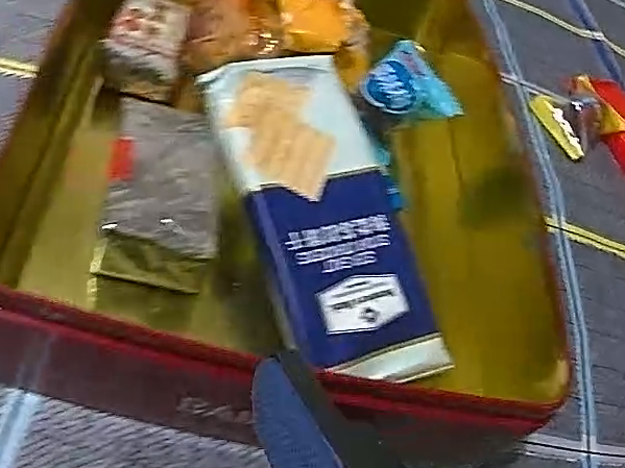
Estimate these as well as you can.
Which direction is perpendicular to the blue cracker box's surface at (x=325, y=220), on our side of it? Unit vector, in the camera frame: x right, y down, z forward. x=0.42, y=-0.39, z=-0.82
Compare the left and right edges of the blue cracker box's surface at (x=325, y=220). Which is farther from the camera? The right edge.
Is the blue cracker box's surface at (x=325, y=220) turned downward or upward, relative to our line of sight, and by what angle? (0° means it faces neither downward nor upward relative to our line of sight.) Upward by 27°.
